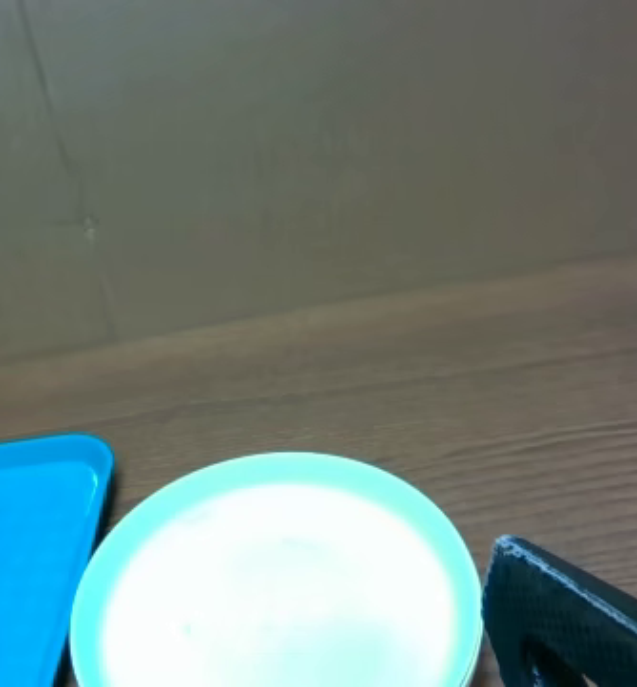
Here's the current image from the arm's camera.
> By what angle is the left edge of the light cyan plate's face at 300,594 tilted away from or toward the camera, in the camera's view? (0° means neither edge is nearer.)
7° away
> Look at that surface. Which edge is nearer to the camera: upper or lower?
Lower
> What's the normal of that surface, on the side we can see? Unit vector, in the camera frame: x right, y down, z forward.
(-0.10, -0.87, -0.48)
